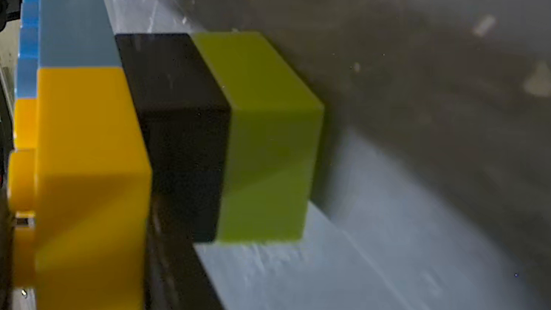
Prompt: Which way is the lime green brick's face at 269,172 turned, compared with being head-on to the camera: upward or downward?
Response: Down.

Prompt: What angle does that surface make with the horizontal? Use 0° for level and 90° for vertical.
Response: 76°.

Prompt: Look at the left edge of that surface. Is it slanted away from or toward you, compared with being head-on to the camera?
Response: Toward.

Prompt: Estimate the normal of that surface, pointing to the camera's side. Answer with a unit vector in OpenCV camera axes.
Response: [0.39, 0.52, -0.76]

